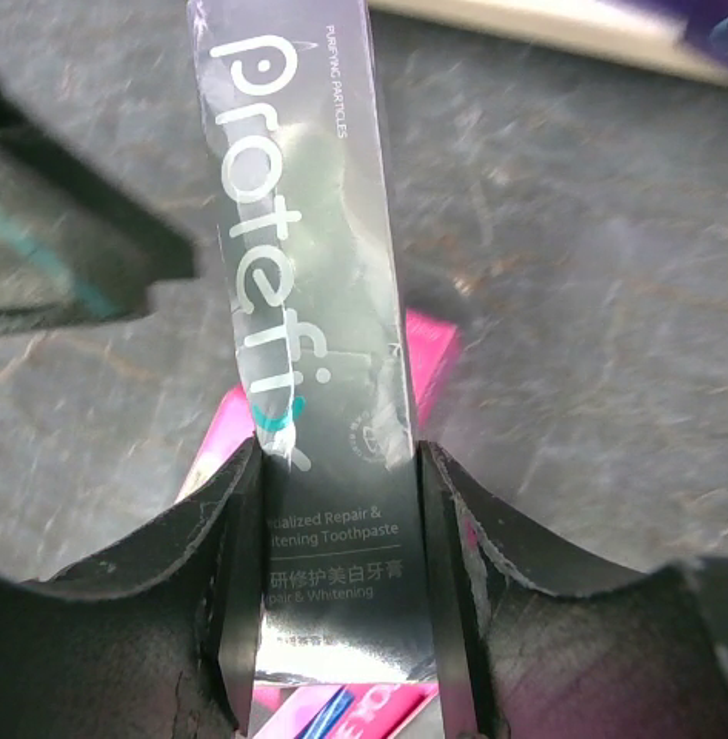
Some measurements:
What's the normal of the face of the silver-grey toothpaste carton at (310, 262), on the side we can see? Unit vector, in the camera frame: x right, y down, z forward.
[-0.11, -0.07, -0.99]
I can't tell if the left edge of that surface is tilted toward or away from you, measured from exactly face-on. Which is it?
away
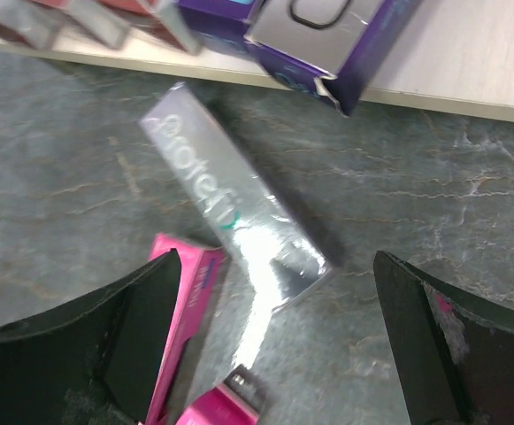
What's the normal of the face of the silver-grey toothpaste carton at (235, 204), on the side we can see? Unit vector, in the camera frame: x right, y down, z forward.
[-0.37, -0.13, -0.92]
